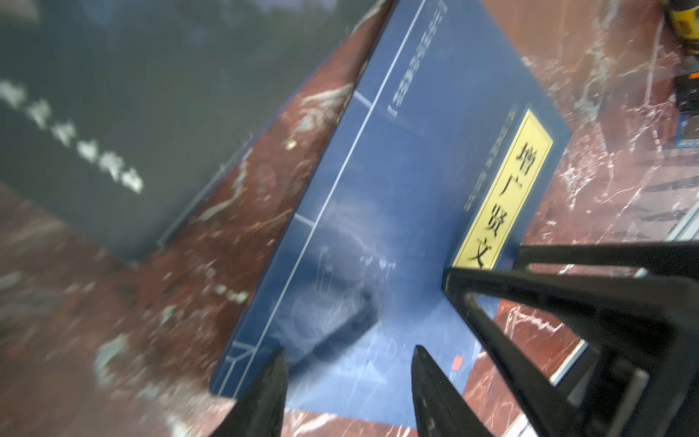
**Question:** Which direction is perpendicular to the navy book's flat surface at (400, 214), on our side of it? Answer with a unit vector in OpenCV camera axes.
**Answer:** x=0.38, y=0.15, z=-0.91

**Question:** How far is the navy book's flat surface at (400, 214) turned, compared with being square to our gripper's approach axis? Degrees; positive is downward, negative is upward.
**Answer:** -17

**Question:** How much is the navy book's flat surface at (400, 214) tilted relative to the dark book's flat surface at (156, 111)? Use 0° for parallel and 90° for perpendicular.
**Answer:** 2 degrees

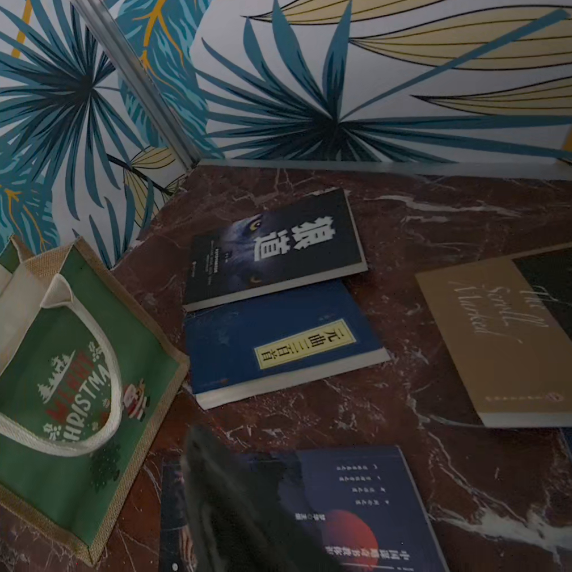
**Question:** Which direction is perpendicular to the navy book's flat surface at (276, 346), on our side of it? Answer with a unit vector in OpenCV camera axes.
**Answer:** x=-0.33, y=-0.66, z=-0.68

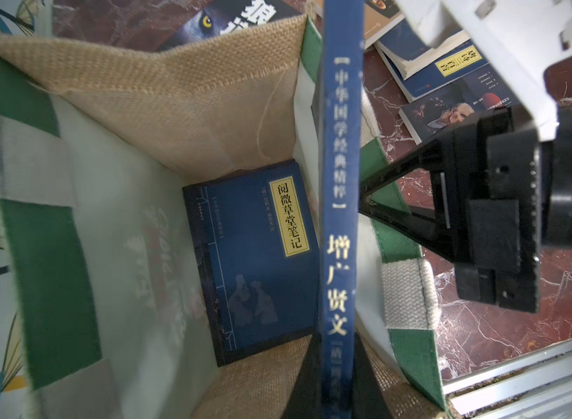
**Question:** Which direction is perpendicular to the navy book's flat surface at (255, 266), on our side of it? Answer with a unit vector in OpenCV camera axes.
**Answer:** x=-0.14, y=-0.16, z=-0.98

